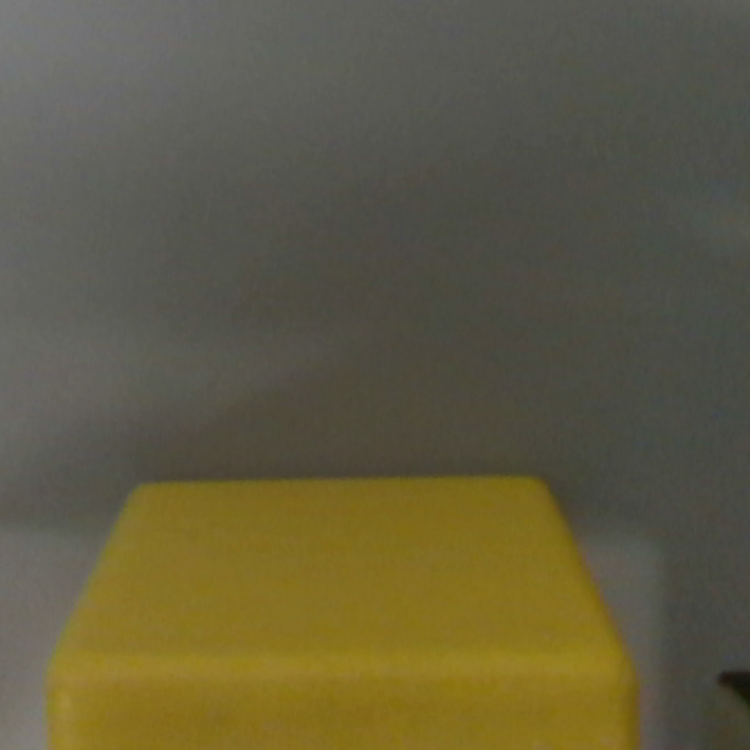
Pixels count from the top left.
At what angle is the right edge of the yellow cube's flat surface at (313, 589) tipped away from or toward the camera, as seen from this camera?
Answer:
Toward by 3°
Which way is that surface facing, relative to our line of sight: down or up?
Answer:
Up
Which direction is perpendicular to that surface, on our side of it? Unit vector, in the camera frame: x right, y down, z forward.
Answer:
(-0.02, -0.96, -0.28)
